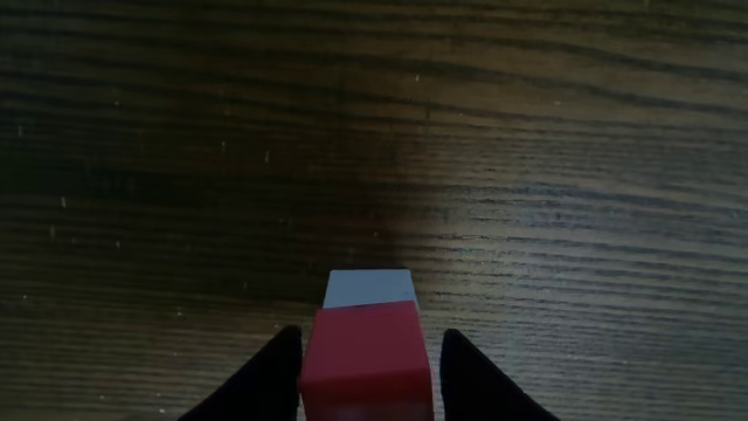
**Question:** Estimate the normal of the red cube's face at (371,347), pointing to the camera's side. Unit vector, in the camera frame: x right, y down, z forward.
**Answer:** [-0.05, -0.95, -0.31]

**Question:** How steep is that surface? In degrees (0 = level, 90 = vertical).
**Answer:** 86 degrees

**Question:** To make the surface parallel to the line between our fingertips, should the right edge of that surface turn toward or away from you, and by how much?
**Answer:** turn it 3 degrees away from me

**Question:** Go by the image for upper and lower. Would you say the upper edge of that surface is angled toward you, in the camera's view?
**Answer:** nope

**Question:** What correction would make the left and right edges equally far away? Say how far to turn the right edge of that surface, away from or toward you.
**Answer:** turn it 4 degrees away from me

